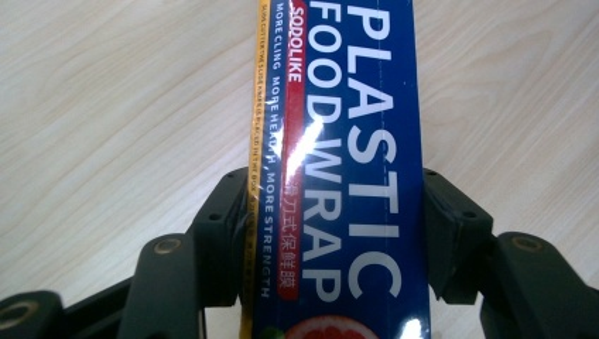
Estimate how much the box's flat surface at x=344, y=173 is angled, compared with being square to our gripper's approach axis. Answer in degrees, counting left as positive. -6
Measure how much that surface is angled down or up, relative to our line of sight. up by 14 deg
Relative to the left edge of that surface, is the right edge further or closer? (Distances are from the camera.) further
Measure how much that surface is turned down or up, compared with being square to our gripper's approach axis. up by 32 deg
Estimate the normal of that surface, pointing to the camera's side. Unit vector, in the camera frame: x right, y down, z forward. x=0.10, y=-0.24, z=-0.97
